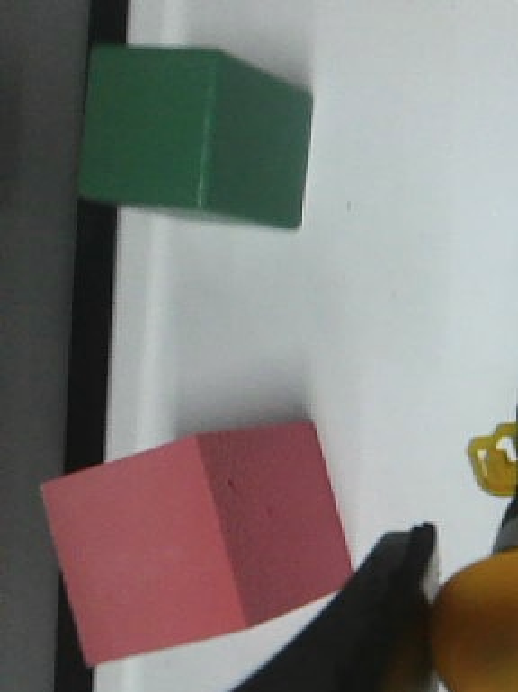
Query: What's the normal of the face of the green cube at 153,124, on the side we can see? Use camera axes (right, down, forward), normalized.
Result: (-0.58, -0.03, -0.81)
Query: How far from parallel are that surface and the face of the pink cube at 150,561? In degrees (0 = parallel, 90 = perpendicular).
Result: 2 degrees
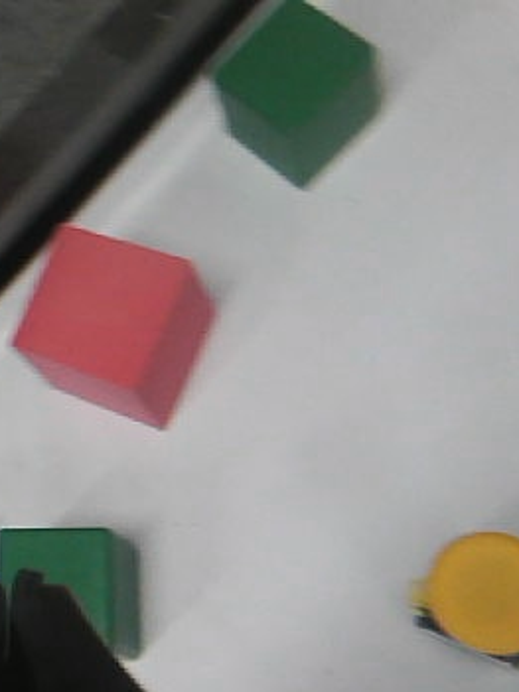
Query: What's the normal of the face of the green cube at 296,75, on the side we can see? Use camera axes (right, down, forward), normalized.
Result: (-0.13, -0.28, -0.95)
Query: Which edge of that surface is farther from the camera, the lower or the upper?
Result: upper
